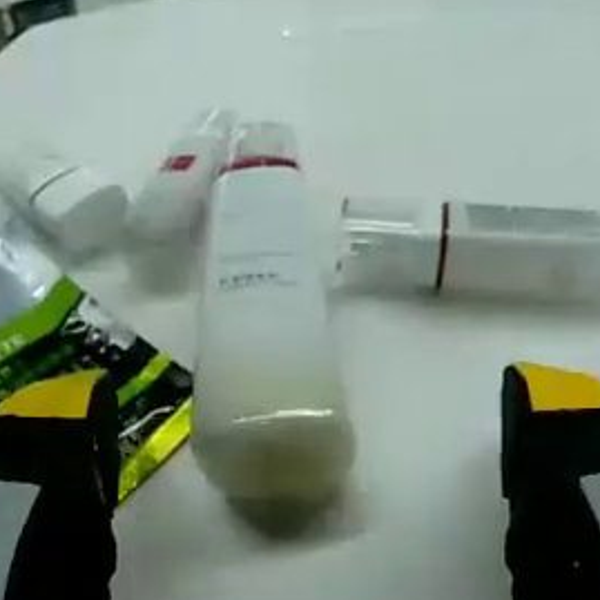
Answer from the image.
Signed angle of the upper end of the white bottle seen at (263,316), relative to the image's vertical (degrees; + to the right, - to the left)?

-4

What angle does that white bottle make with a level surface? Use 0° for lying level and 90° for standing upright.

1 degree.

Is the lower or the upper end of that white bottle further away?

Upper.

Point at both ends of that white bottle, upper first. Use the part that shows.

(252,123) and (279,506)

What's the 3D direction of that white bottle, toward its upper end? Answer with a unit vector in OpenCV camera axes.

x=-0.11, y=-0.72, z=0.69

